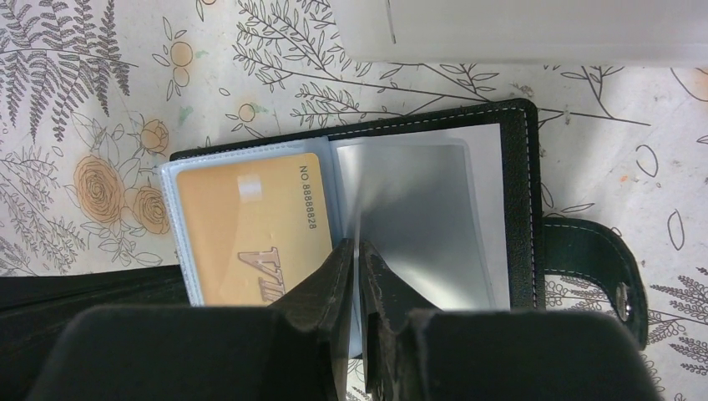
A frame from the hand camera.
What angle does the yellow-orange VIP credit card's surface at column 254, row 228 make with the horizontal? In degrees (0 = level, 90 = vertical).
20°
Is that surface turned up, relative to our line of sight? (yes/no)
no
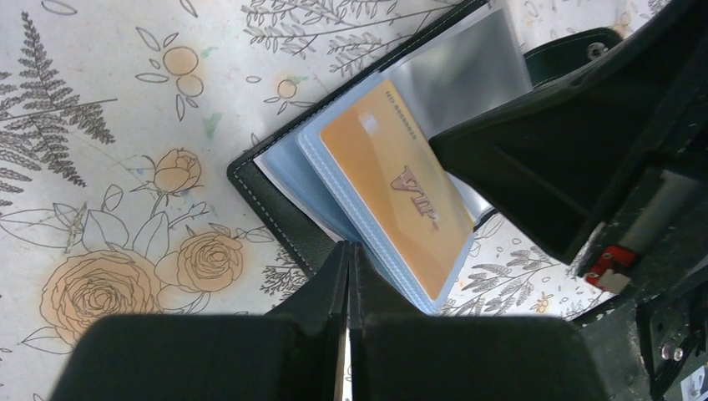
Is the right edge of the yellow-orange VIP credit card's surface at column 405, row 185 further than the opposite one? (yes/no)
yes
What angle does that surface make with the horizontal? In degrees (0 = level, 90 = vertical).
23°
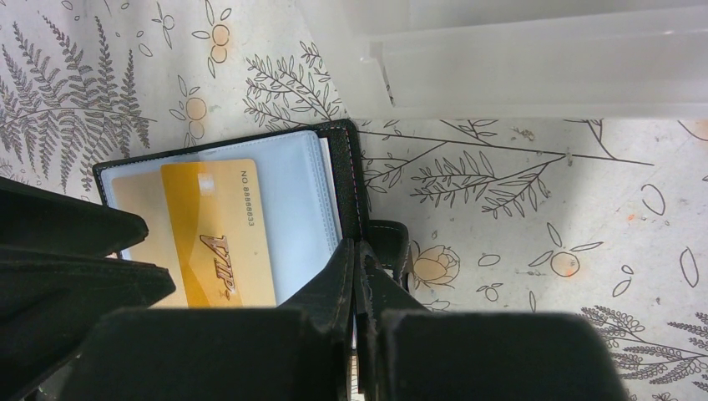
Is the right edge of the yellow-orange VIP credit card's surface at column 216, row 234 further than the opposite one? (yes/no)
no
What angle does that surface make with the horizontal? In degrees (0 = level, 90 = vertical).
3°
